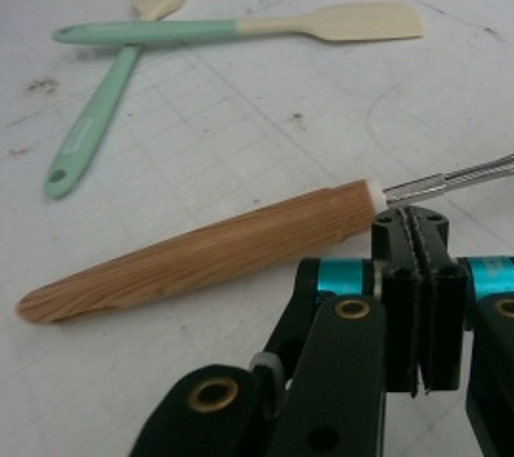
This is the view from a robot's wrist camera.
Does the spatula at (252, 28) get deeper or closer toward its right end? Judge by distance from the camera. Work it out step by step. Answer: Ends: right (422, 25); left (51, 33)
Axis, left to right (right, down, forward): [0.98, -0.04, -0.21]
Result: Closer
